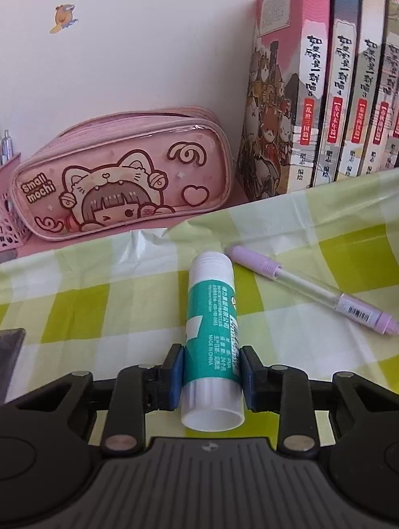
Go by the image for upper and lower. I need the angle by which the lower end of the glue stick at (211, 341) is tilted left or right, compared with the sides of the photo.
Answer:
0°
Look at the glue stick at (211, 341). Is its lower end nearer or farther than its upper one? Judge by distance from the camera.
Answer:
nearer
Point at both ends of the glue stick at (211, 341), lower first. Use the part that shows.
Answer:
(211, 431) and (210, 251)
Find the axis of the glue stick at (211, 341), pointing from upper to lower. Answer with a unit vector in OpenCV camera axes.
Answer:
(-0.03, 0.65, -0.76)
